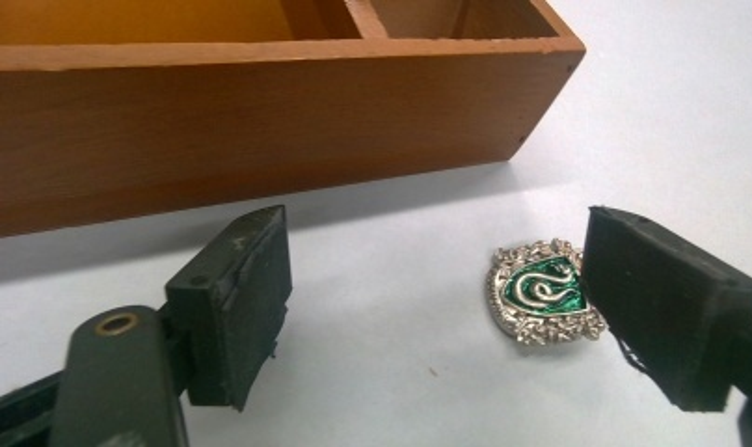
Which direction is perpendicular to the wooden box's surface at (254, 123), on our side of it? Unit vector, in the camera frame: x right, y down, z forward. x=0.31, y=0.84, z=-0.45
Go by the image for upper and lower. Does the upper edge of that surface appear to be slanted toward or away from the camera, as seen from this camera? Toward
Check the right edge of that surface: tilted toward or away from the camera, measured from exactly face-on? Away
